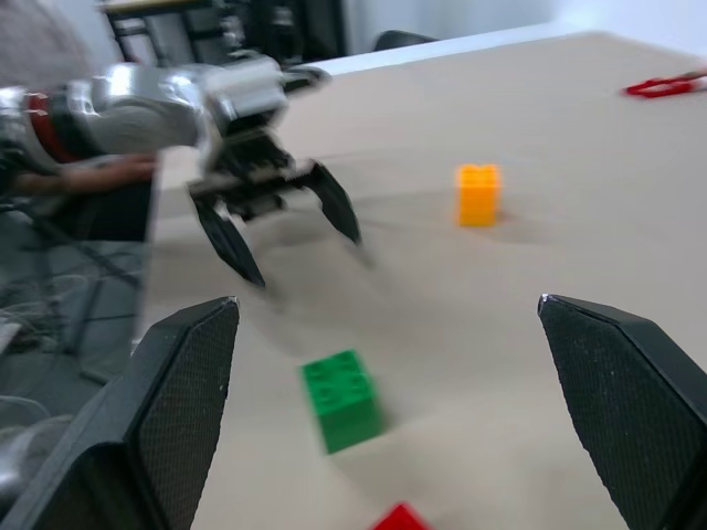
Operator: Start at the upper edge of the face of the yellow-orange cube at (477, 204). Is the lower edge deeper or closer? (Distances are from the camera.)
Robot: Deeper
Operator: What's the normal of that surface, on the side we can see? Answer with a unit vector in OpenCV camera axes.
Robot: (-0.18, 0.59, -0.78)
